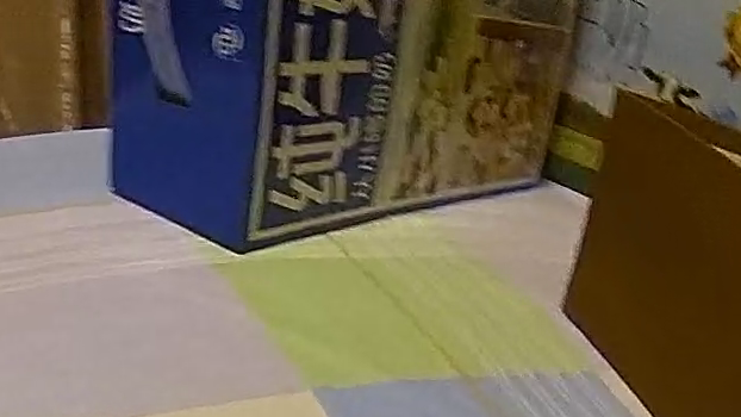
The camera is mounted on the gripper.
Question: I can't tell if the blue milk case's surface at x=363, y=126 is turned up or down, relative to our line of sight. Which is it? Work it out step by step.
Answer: Normal (right, down, forward): x=0.77, y=0.38, z=-0.52
Result: Down.

